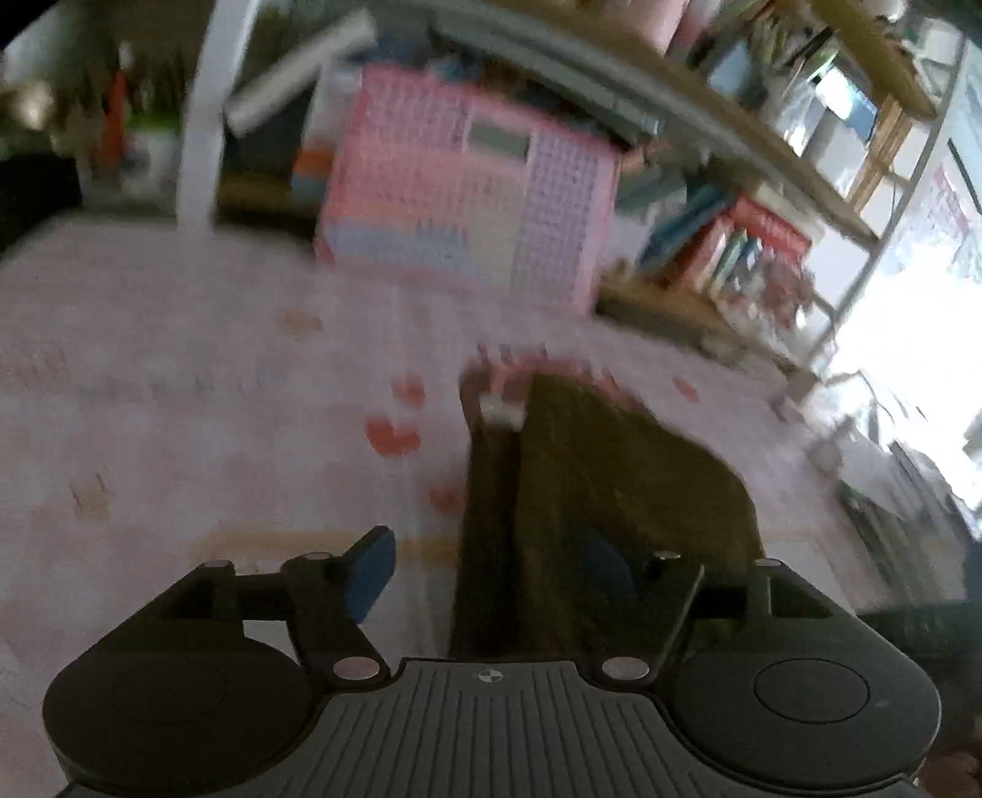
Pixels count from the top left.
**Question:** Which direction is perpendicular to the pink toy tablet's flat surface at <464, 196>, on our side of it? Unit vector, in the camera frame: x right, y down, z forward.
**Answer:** (0.39, 0.24, -0.89)

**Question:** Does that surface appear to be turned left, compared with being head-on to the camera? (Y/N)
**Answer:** N

